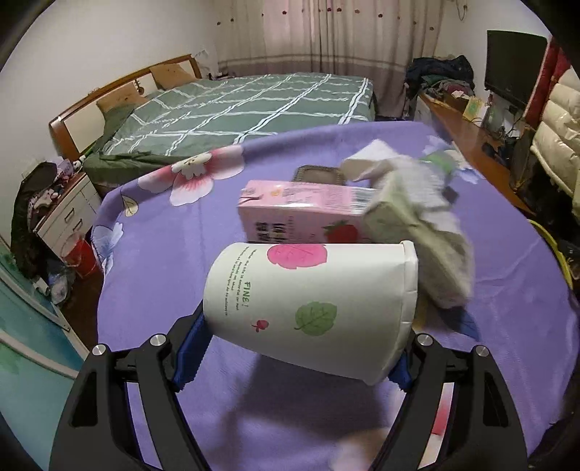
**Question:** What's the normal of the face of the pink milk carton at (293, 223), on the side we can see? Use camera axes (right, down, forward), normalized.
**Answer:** (-0.23, 0.71, -0.67)

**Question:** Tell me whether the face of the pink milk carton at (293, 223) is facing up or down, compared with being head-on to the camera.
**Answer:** Down

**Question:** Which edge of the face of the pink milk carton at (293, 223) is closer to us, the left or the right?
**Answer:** Right

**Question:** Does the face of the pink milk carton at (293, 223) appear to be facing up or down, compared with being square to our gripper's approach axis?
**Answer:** Down

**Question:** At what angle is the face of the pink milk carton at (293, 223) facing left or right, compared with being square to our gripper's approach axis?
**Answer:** 16° left

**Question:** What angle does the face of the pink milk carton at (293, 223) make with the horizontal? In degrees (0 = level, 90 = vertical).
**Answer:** 86°

